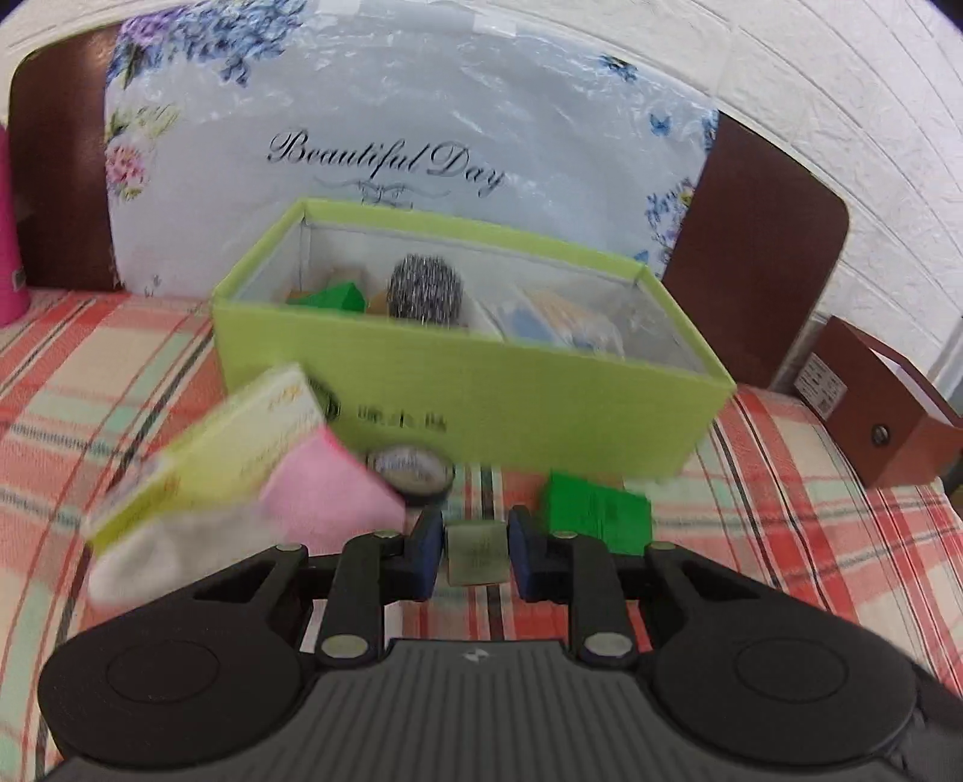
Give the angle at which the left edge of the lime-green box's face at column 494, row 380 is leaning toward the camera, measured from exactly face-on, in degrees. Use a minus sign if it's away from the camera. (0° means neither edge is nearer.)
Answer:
5
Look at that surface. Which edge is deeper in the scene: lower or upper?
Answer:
Lower
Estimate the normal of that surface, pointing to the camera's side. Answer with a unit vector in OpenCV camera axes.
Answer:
[0.05, 0.68, -0.73]
